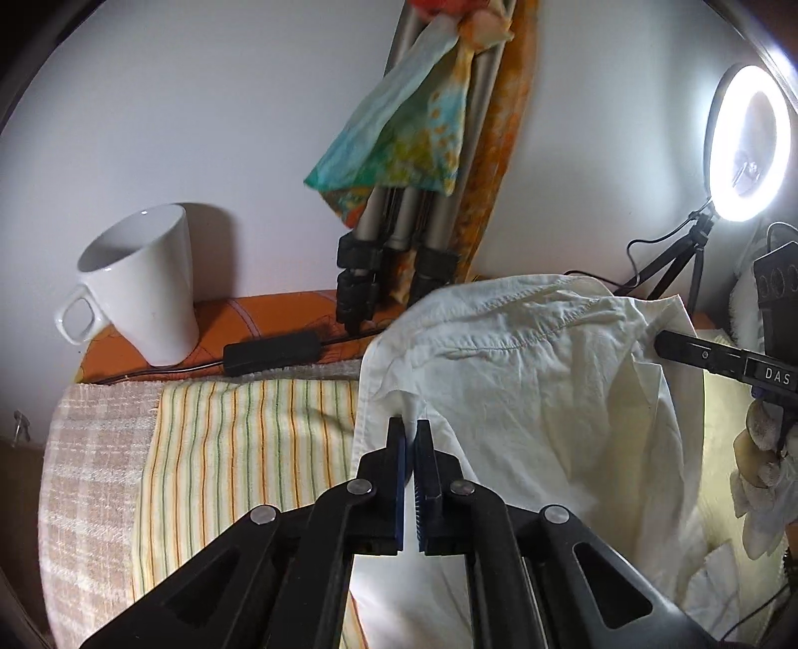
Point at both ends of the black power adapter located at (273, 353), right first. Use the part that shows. (324, 342) and (222, 364)
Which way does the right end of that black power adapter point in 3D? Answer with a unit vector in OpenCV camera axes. [0.90, -0.17, 0.41]
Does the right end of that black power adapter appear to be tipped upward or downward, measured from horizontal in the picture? Up.
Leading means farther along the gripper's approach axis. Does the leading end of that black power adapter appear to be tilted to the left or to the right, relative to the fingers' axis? Right.
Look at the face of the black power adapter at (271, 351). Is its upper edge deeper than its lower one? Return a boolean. True
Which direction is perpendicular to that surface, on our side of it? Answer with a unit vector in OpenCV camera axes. [0.14, -0.76, -0.64]
